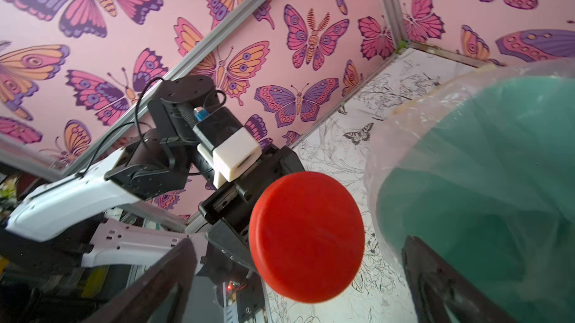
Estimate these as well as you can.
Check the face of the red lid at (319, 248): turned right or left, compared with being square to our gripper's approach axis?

right

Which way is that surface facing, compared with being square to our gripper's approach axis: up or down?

up

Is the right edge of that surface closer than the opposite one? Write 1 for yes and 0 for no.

0

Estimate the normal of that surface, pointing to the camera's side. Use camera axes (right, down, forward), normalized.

(0.27, -0.08, -0.96)

